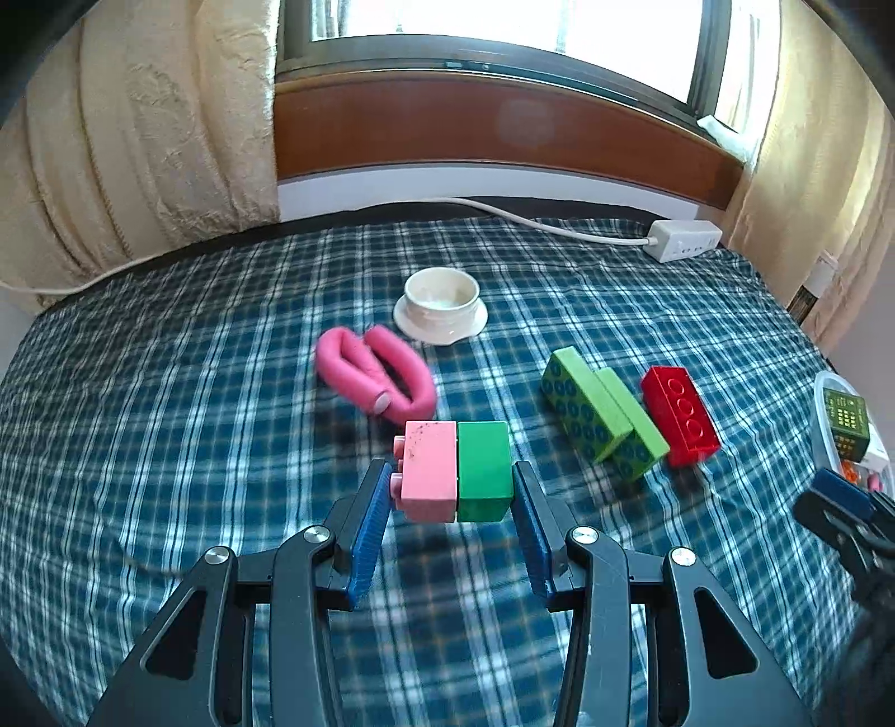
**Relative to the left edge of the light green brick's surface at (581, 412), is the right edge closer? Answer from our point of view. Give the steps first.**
Normal (right, down, forward): [-0.92, 0.20, -0.33]
Result: yes

